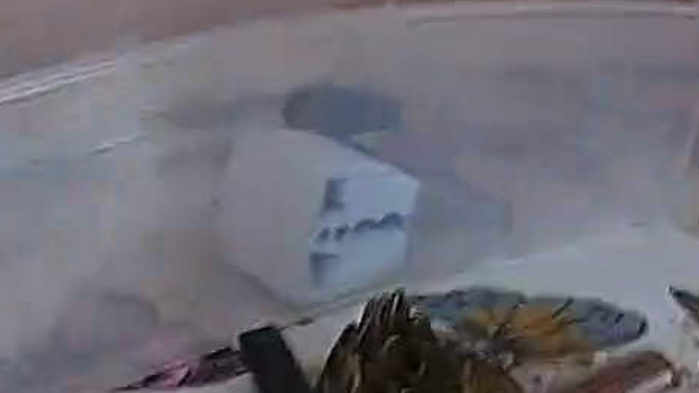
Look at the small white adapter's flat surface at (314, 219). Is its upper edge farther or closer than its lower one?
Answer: Closer
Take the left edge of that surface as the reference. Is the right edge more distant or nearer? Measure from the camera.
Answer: More distant
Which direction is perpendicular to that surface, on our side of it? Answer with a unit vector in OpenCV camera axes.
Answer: [0.56, 0.39, -0.73]
